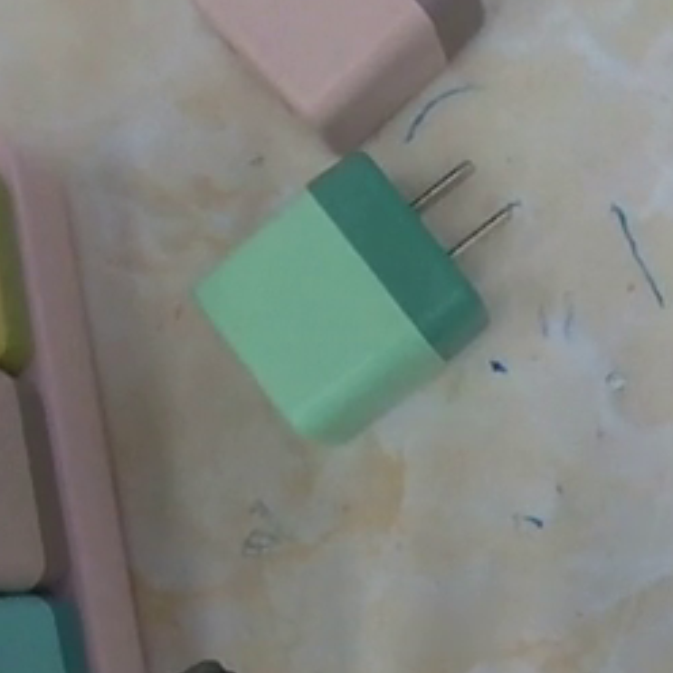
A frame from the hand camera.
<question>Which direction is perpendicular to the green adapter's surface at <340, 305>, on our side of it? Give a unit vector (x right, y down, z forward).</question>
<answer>(-0.23, -0.19, -0.96)</answer>
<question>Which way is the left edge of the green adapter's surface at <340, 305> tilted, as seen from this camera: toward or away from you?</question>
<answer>away</answer>
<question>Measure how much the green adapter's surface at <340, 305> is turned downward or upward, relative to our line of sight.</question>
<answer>13° up</answer>
